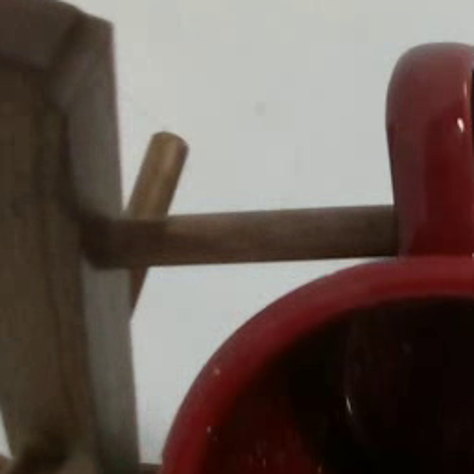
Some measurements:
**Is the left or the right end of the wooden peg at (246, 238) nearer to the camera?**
the right end

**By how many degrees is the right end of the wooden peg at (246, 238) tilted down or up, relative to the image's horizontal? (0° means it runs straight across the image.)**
3 degrees up

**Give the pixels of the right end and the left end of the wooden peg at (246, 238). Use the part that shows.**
(396, 230) and (85, 245)

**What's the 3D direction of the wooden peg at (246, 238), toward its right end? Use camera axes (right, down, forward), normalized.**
x=0.91, y=-0.06, z=-0.40

